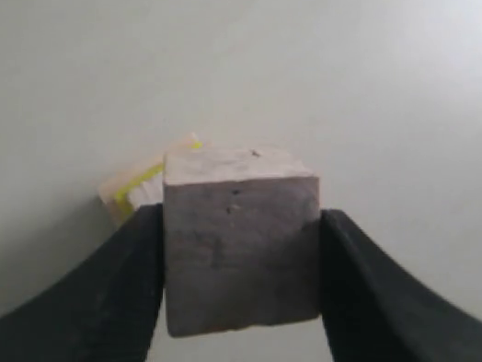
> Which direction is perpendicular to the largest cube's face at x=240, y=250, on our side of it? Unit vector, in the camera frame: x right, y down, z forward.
(0.13, 0.18, -0.98)
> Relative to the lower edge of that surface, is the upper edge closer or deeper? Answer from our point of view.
closer
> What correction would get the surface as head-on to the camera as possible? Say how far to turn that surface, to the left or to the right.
turn it 8° left
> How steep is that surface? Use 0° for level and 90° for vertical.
16°
